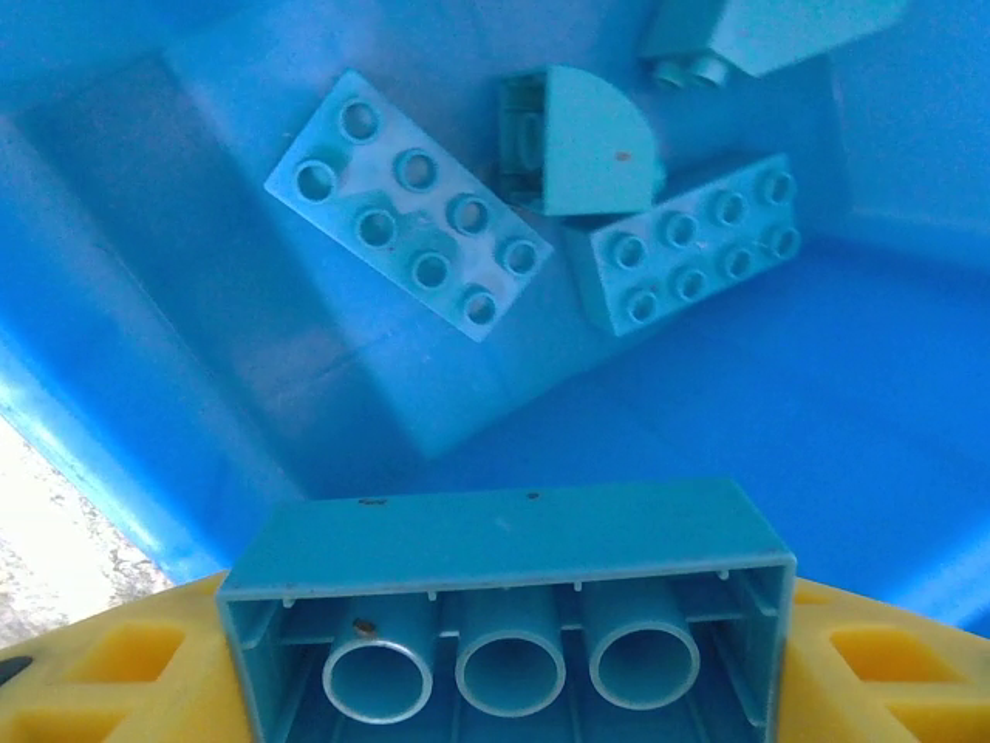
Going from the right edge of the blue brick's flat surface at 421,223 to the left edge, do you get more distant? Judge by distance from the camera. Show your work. Normal (right, down, forward): x=0.28, y=0.38, z=-0.88
Result: no
